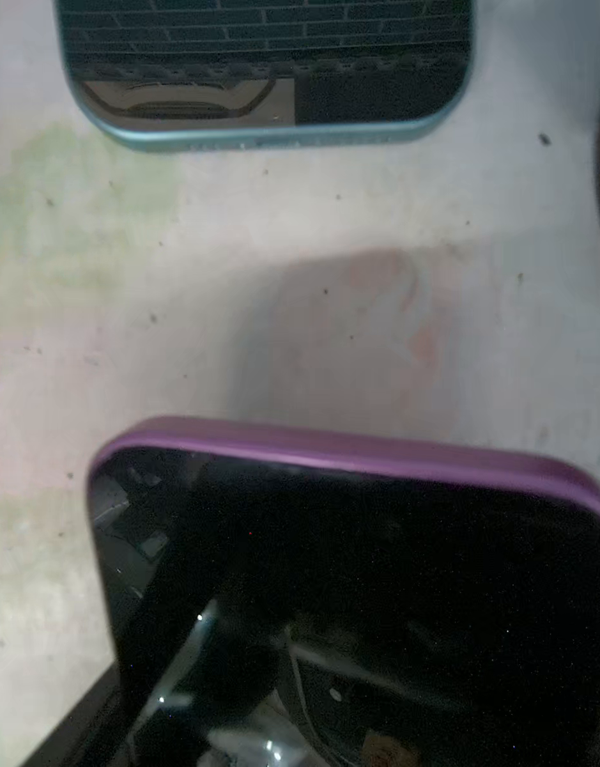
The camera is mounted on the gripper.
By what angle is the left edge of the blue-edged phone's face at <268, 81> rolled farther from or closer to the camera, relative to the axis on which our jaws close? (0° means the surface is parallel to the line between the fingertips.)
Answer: 3 degrees closer
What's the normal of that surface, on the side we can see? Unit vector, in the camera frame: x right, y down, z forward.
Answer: x=0.01, y=0.19, z=-0.98
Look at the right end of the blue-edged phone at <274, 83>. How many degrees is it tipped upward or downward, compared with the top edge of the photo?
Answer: 1 degree up
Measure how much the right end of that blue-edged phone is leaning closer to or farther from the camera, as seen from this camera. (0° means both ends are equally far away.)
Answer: 1 degree closer
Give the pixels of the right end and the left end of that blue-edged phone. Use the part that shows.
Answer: <468, 78> and <70, 88>
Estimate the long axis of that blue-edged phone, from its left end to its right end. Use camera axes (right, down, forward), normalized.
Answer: x=1.00, y=-0.05, z=0.00
